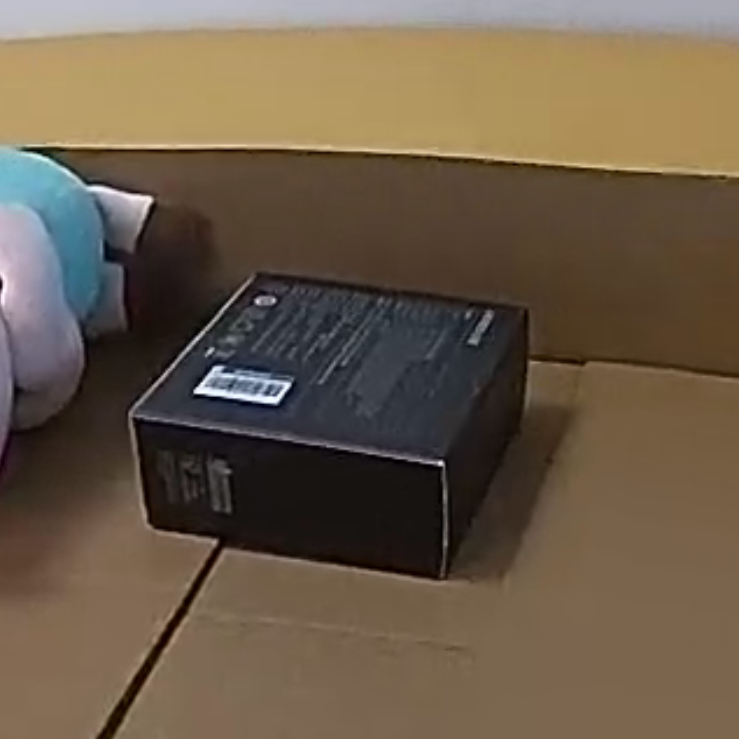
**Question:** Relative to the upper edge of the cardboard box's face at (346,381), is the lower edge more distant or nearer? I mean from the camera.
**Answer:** nearer

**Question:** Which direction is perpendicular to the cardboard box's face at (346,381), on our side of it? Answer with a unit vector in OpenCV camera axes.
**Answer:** (-0.03, -0.85, -0.52)

